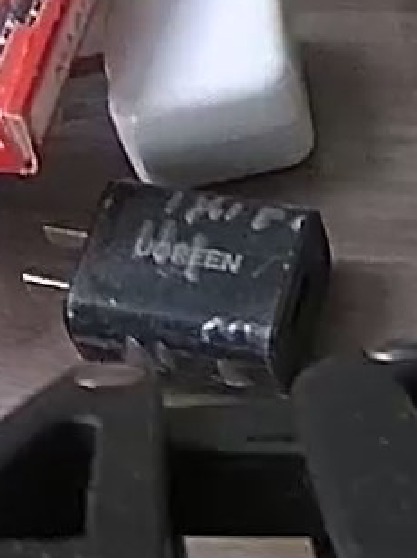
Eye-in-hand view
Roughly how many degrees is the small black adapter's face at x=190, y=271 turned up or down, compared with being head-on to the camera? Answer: up by 35°
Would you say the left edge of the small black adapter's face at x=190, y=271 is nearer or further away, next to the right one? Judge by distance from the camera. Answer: further away
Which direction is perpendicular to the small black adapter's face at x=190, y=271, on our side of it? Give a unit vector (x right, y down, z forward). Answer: x=-0.24, y=-0.55, z=-0.80
